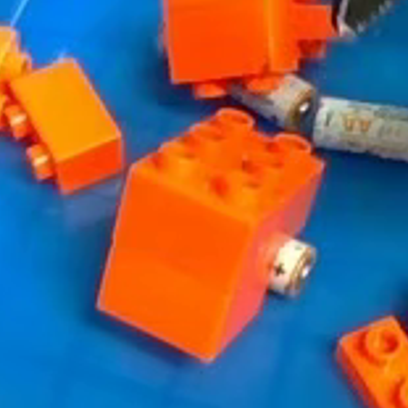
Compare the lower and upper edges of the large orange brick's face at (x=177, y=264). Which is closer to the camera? Upper.
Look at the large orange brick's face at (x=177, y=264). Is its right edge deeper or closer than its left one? Closer.
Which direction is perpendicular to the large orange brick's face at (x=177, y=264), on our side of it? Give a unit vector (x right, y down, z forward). x=-0.40, y=0.30, z=-0.87
